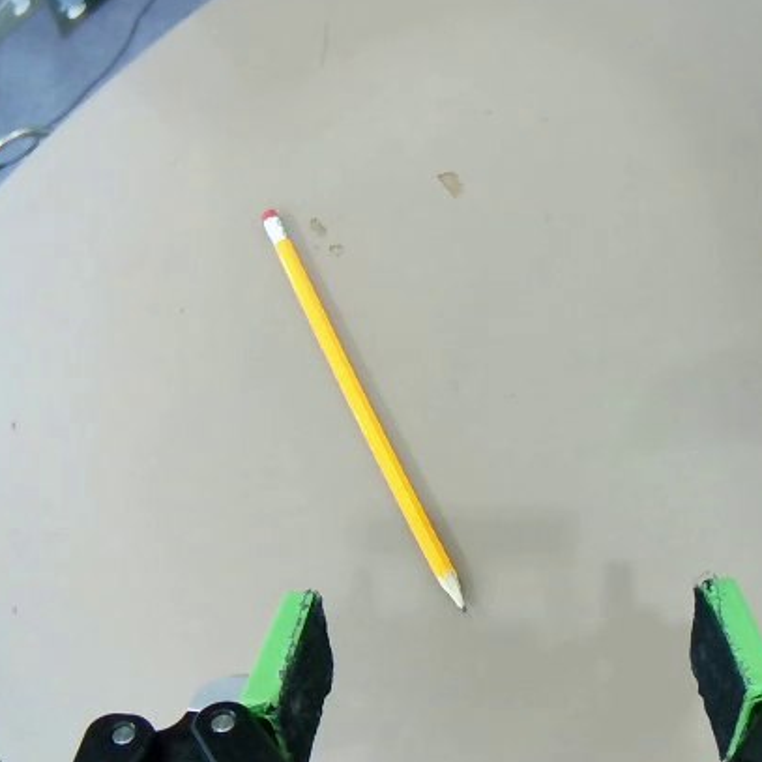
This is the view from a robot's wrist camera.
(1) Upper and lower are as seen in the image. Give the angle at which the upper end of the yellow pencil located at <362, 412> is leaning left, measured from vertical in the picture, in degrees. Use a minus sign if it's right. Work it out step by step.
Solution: Ends: upper <268, 210>; lower <464, 609>
Result: 26
